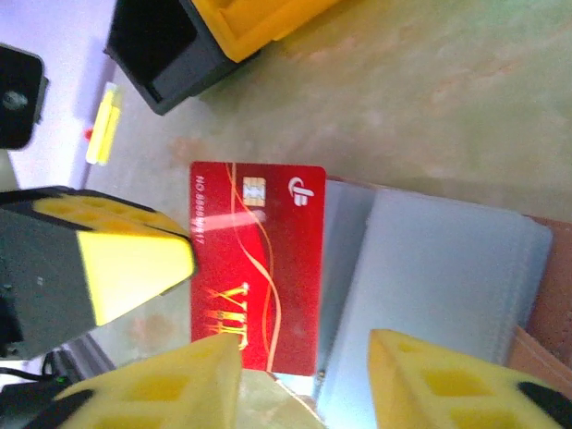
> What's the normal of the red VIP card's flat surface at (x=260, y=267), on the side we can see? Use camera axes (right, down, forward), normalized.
x=-0.17, y=0.13, z=-0.98
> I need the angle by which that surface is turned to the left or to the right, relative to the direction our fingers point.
7° to the left
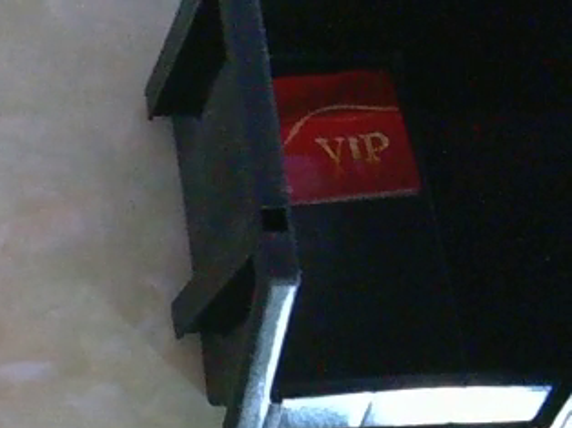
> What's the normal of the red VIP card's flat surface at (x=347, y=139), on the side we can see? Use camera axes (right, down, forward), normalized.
x=0.40, y=-0.45, z=-0.80
